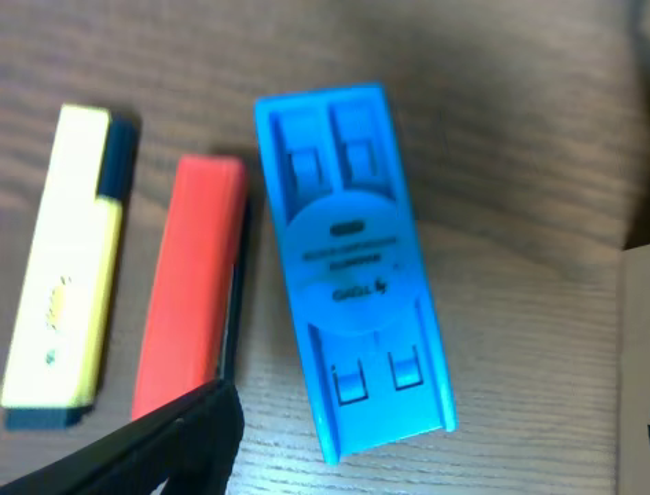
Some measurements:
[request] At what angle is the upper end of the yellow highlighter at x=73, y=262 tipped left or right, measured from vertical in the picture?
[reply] Right by 9 degrees
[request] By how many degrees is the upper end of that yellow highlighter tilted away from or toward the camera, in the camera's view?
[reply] Away by 4 degrees
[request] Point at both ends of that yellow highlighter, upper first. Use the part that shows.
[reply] x=98, y=107 and x=45, y=429
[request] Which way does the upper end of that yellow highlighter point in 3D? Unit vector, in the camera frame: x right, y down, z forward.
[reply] (0.08, -0.99, 0.13)
